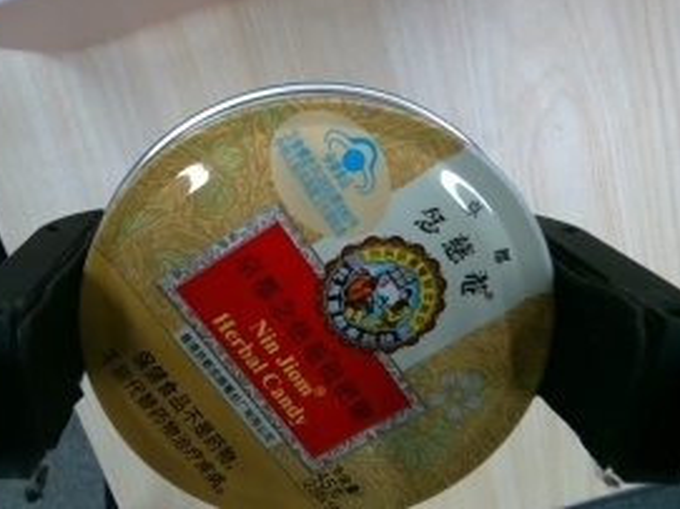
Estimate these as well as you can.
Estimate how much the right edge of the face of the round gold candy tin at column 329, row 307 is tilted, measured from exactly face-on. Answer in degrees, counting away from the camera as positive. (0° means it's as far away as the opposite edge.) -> 5
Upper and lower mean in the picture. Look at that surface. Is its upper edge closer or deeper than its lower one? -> closer
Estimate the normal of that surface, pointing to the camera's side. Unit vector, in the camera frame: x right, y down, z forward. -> x=0.11, y=0.30, z=-0.95
